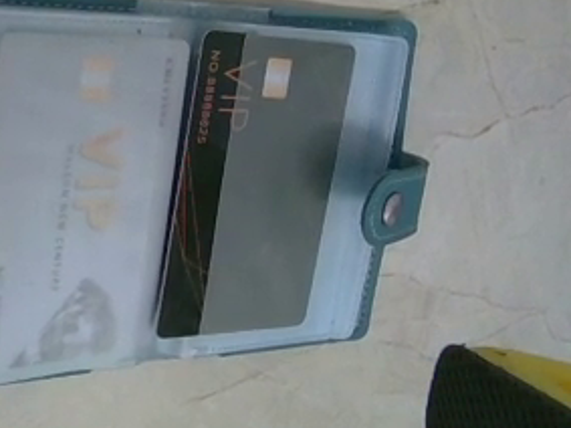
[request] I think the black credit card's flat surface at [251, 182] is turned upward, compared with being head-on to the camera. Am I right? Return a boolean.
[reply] false
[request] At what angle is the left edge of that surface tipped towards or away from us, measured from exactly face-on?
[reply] towards us by 40°
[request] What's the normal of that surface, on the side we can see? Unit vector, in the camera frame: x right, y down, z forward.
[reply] [0.64, 0.31, -0.70]
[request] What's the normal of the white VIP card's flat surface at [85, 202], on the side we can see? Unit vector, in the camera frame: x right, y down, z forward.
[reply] [0.66, 0.31, -0.69]
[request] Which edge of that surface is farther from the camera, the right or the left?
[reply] the right edge
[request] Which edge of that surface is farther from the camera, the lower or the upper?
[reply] the lower edge
